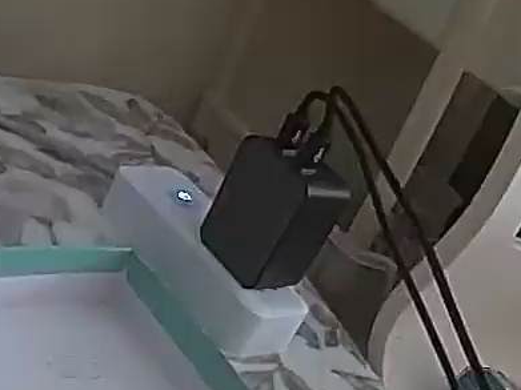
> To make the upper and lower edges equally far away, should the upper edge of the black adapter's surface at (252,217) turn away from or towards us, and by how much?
turn it away from us by 5°
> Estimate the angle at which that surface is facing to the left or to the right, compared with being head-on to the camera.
left by 37°
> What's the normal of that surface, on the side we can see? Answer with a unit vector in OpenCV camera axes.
[-0.60, 0.05, -0.80]
